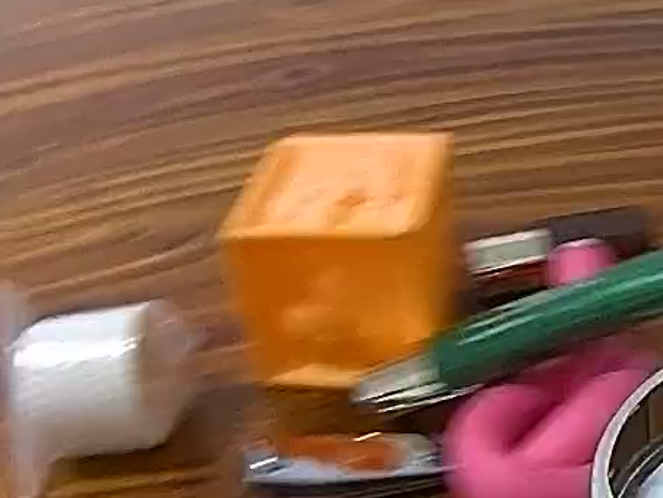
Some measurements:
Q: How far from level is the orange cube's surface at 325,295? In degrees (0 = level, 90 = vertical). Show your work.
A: Normal (right, down, forward): (-0.24, 0.54, -0.81)
Up: (-0.15, -0.81, -0.56)
Result: 87°
